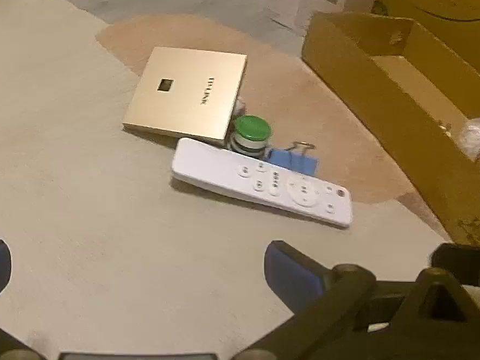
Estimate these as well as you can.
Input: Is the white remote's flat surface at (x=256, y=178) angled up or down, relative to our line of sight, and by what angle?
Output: 38° up
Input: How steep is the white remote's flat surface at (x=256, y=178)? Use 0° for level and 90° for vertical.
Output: 7°
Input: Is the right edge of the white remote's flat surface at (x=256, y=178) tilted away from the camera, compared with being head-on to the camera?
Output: yes
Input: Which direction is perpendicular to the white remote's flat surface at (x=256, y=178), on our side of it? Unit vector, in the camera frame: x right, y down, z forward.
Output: (0.32, -0.58, -0.75)
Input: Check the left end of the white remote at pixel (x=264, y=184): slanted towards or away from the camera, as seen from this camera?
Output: towards
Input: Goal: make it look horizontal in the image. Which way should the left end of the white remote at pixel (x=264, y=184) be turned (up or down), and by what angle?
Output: turn it 17° down
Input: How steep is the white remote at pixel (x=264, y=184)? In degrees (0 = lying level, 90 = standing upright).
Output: 4°
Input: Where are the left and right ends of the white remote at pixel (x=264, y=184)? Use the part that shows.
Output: (x=173, y=156) and (x=354, y=212)
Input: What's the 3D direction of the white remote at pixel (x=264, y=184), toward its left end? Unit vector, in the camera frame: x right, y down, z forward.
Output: (-0.94, -0.29, -0.17)
